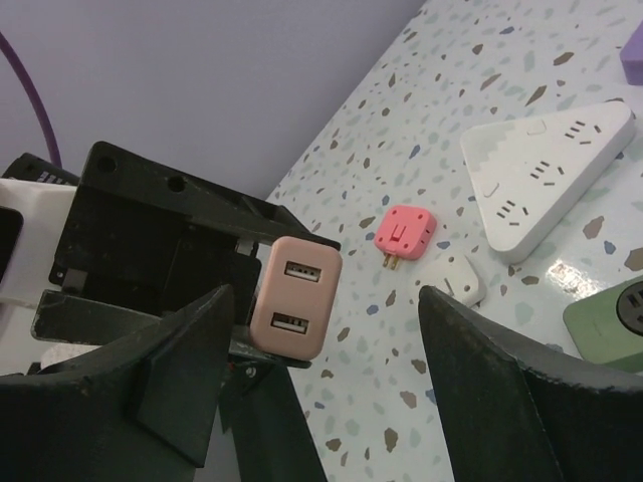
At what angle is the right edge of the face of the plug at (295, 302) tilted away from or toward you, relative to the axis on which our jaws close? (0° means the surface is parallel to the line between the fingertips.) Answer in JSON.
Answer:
{"direction": "away", "degrees": 4}
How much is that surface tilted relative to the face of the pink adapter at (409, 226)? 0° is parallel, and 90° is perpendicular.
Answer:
55 degrees
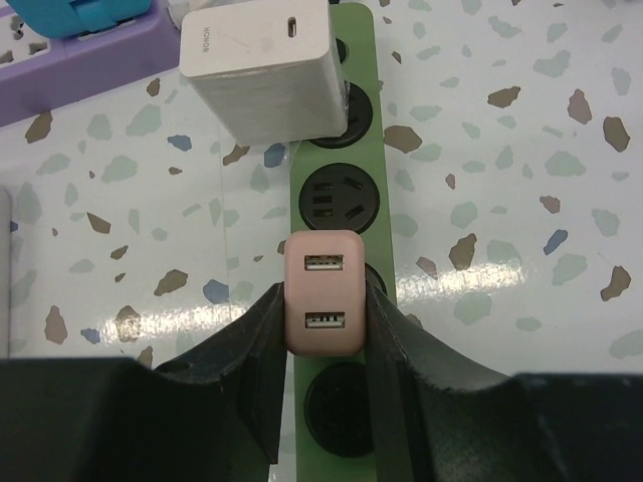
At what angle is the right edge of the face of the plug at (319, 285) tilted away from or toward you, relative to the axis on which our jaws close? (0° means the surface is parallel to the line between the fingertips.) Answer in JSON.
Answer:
{"direction": "toward", "degrees": 2}
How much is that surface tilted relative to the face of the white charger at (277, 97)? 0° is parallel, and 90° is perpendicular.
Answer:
86 degrees
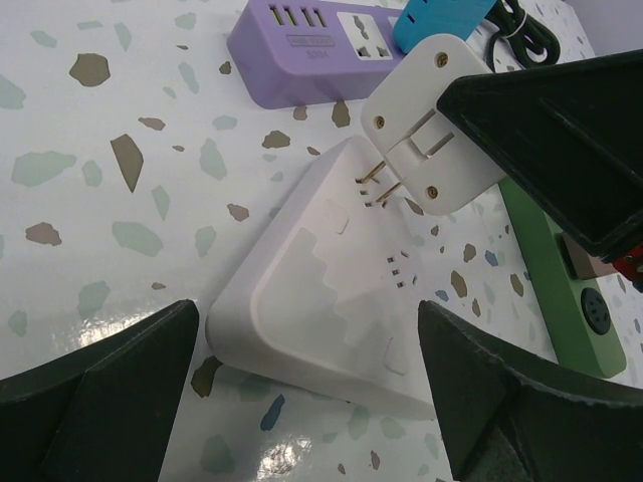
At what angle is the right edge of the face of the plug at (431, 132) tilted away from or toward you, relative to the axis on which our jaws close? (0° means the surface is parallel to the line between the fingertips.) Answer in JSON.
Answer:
{"direction": "toward", "degrees": 35}
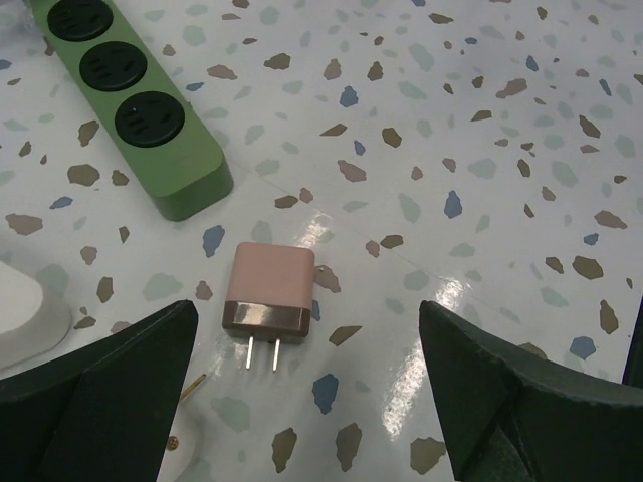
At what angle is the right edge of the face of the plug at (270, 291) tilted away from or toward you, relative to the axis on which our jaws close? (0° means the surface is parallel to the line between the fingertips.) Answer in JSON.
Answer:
{"direction": "away", "degrees": 4}
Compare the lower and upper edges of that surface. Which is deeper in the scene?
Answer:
Upper
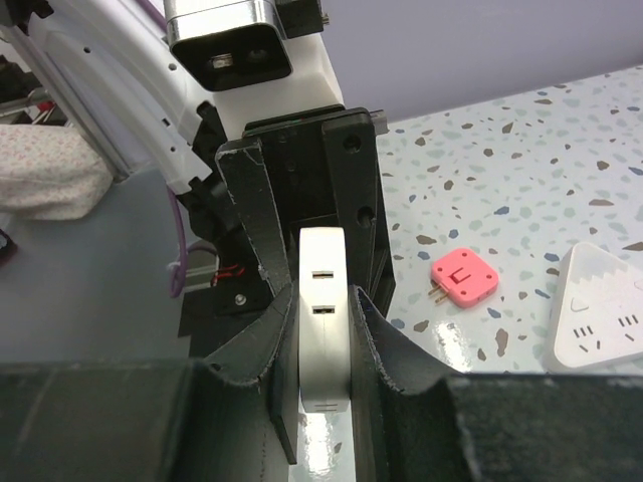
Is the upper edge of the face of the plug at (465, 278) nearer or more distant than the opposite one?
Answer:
More distant
